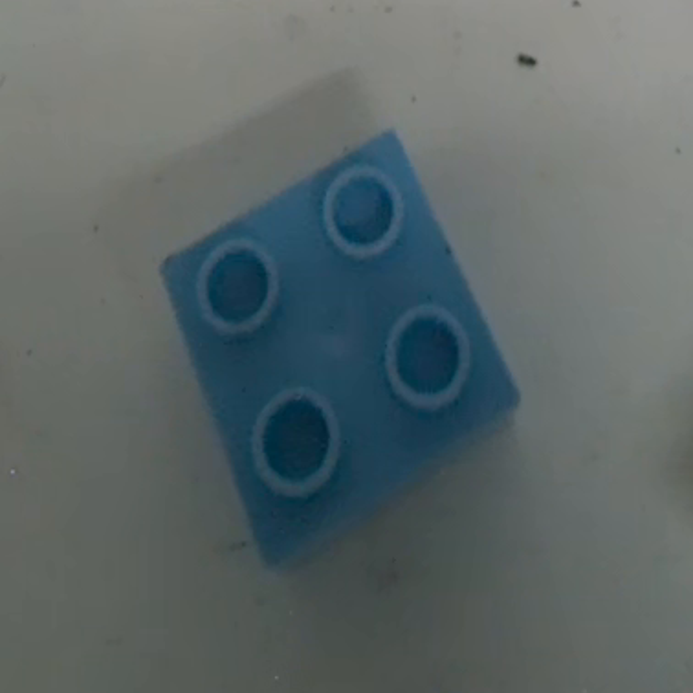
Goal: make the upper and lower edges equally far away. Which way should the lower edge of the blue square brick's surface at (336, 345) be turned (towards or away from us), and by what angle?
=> Turn it away from us by 10 degrees
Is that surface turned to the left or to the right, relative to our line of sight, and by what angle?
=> Left by 5 degrees
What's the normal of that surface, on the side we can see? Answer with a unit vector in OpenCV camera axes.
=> (-0.07, -0.17, -0.98)
